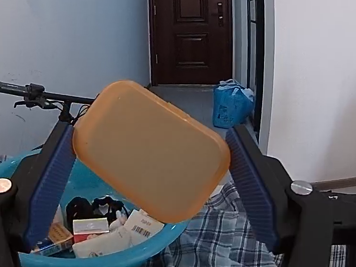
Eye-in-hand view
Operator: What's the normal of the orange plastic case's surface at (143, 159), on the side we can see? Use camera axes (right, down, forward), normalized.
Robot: [-0.10, -0.12, -0.99]
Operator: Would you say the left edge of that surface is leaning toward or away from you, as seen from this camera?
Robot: away from me
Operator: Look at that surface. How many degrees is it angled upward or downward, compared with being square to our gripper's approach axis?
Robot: upward by 38°
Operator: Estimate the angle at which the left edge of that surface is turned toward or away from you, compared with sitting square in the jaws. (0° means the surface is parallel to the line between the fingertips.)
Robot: away from me by 12°
